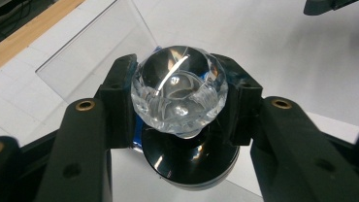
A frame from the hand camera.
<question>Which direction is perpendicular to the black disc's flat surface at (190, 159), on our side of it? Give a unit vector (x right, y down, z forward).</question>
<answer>[-0.04, -0.39, -0.92]</answer>
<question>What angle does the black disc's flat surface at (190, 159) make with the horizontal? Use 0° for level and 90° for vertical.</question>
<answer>10°</answer>
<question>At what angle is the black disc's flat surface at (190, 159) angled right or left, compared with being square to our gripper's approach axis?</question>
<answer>Left by 9°</answer>
